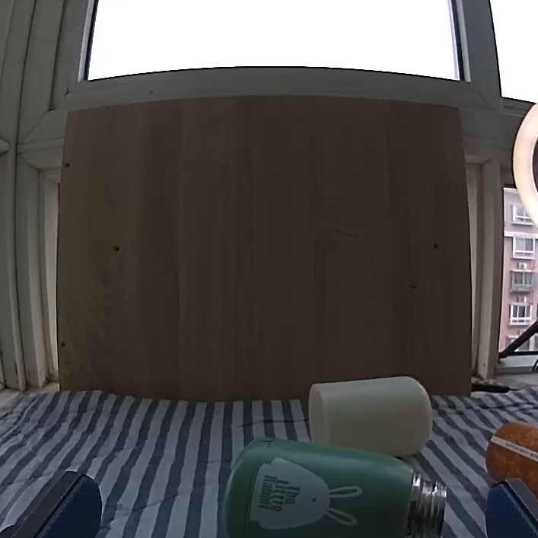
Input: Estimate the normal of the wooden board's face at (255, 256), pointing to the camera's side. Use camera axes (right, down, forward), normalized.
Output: [0.00, -0.08, -1.00]
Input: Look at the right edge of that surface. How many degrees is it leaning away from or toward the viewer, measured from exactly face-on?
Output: 2 deg toward
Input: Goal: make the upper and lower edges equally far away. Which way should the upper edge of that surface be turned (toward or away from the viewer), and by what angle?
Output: turn it 6 deg toward the viewer
